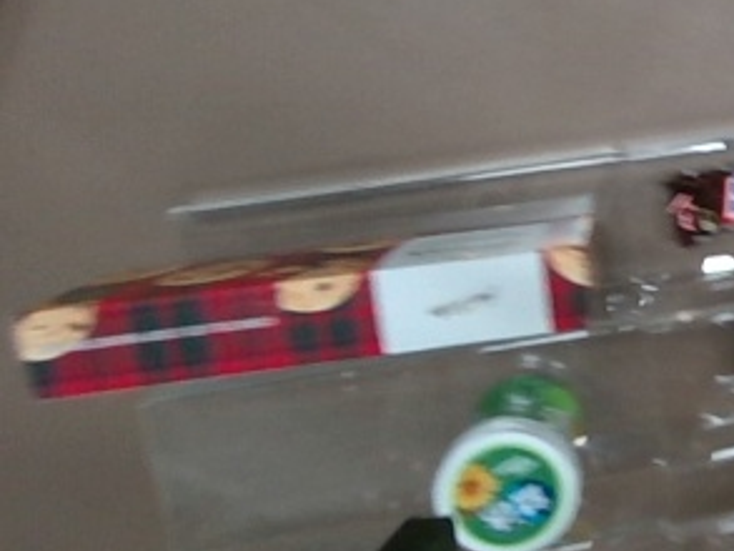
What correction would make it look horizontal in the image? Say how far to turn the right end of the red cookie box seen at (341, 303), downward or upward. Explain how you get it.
Ends: right (598, 266); left (14, 350)
Result: Turn it down by 8°.
